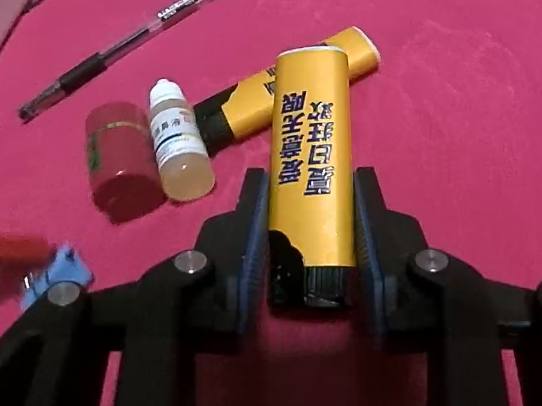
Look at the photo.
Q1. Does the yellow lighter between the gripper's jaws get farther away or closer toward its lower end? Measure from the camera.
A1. closer

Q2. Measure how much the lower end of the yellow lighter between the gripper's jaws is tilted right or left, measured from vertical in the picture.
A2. left by 1 degree

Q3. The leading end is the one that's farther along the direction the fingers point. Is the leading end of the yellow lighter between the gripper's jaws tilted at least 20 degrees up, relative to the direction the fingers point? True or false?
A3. true

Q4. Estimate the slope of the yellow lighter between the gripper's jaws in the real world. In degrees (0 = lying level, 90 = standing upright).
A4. 12 degrees

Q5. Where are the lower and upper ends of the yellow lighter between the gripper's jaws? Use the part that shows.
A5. x=308, y=308 and x=311, y=44

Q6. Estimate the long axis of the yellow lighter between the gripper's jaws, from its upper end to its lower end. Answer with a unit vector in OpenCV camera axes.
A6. x=-0.04, y=0.98, z=-0.21

